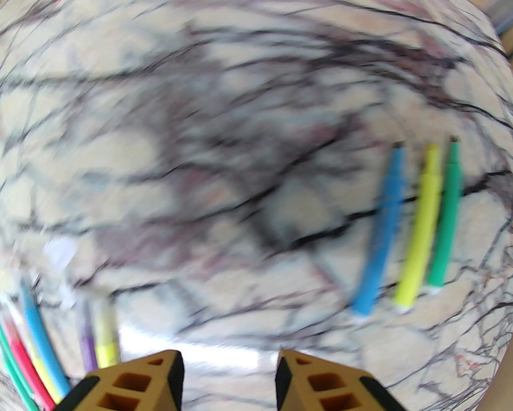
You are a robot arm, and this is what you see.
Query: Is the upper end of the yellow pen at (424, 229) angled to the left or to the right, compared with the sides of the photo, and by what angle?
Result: To the right by 11°
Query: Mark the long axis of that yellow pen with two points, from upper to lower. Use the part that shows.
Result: (434, 144) and (401, 311)
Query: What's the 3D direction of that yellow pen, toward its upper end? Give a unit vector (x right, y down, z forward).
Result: (0.26, -0.96, 0.06)
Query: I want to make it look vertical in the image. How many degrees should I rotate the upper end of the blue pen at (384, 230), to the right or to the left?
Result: Turn it to the left by 13°
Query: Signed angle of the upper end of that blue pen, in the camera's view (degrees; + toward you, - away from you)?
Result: -2
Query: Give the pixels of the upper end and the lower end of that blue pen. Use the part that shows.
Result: (398, 142) and (358, 315)
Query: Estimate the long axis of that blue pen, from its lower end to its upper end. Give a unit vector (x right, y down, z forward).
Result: (0.24, -0.97, 0.01)
